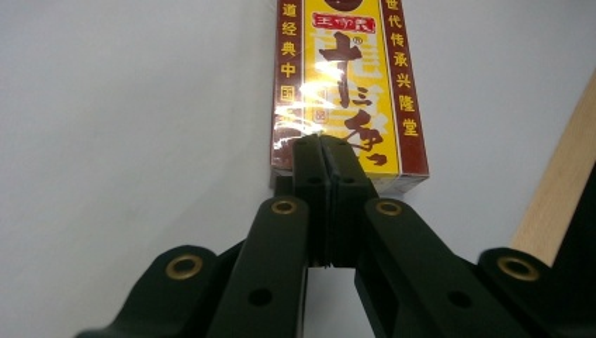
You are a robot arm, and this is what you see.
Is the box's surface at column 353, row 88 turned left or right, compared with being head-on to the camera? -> right
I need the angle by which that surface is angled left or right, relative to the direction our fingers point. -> right by 7°
